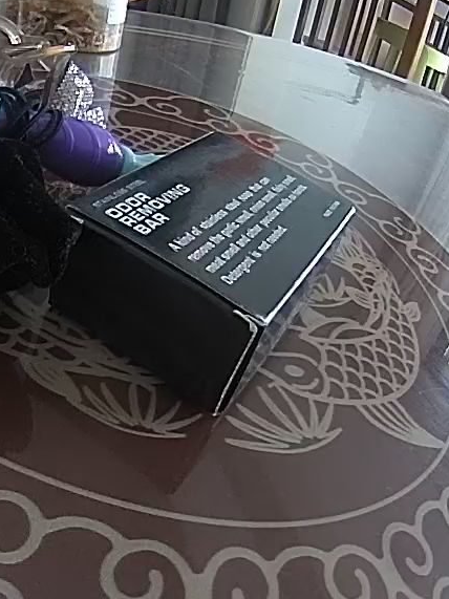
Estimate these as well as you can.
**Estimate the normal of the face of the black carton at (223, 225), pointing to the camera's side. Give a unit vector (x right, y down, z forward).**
(0.37, -0.75, -0.55)

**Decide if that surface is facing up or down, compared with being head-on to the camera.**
Up.

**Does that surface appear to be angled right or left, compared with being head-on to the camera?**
Right.

